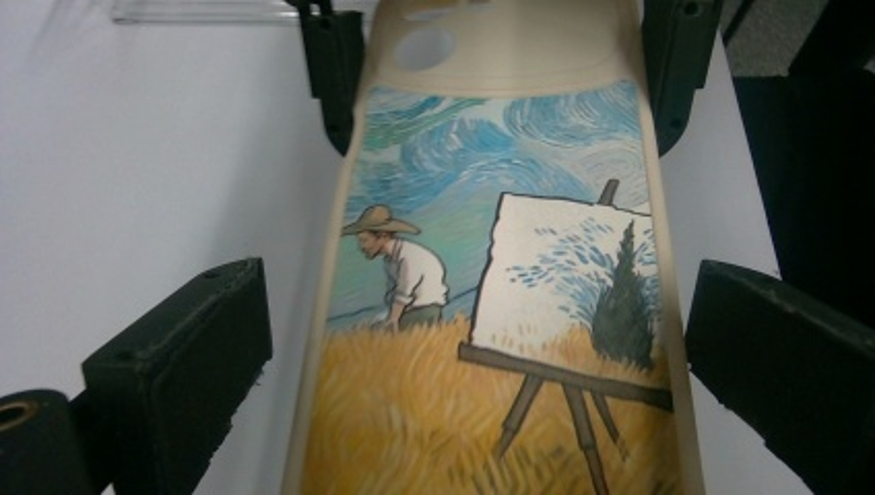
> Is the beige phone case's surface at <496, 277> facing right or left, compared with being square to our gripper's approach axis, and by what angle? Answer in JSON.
{"direction": "left", "degrees": 6}
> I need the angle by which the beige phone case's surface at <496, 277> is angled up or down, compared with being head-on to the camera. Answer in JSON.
{"direction": "up", "degrees": 21}
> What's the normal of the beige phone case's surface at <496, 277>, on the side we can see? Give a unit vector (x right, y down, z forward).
x=-0.08, y=-0.41, z=-0.91
